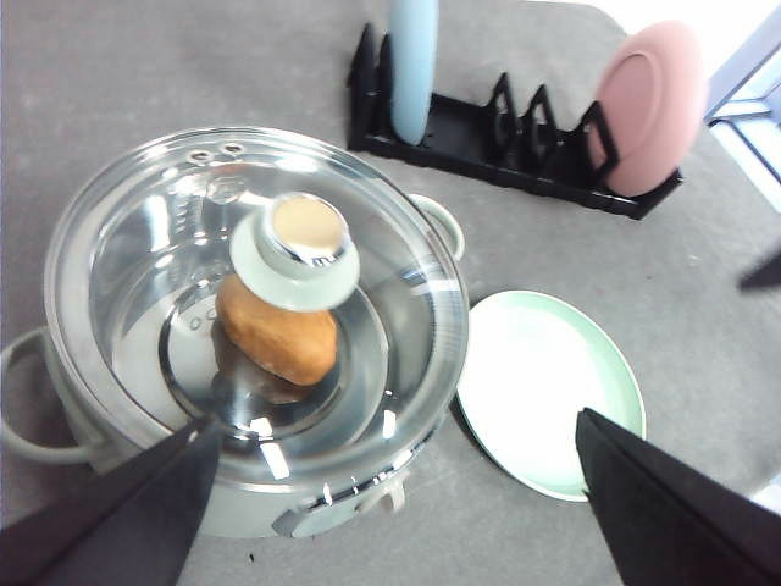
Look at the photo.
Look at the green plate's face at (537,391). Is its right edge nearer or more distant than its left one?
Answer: More distant.
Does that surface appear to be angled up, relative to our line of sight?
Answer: Yes.
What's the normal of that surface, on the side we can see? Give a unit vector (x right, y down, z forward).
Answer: [0.34, -0.52, -0.78]
